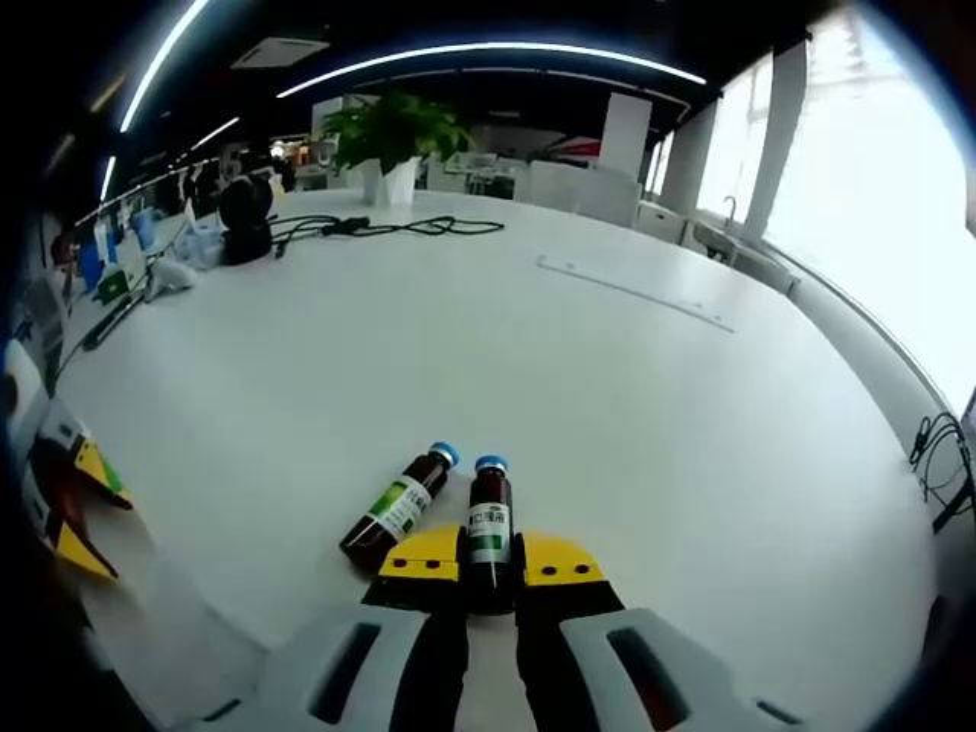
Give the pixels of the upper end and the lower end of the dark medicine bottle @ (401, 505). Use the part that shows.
(451, 447) and (352, 562)
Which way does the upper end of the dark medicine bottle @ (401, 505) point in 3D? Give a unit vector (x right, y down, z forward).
[0.48, -0.48, 0.73]
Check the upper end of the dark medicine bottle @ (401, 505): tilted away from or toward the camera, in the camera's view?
Away.
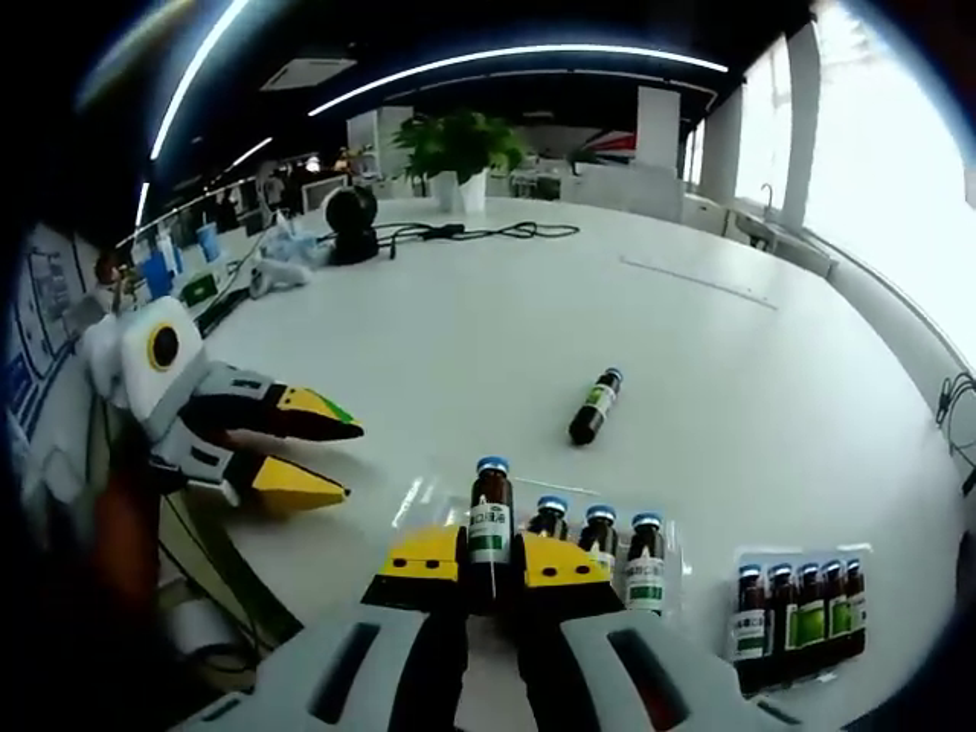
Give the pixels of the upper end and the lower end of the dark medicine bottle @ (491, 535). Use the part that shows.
(495, 456) and (488, 612)
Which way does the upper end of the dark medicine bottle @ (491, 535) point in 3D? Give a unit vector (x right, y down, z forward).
[0.05, -0.54, 0.84]
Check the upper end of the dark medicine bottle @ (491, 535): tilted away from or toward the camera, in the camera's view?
Away.
